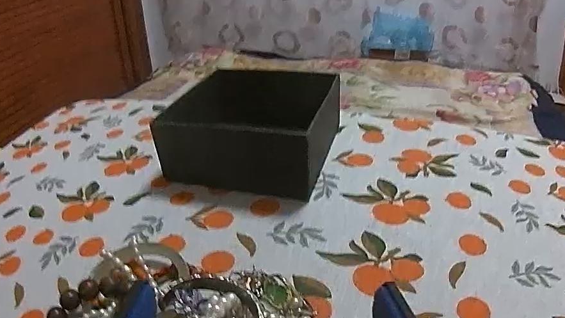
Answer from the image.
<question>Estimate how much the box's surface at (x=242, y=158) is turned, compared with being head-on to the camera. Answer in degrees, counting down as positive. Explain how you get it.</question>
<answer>Normal (right, down, forward): (-0.30, 0.53, -0.80)
Result: 35</answer>
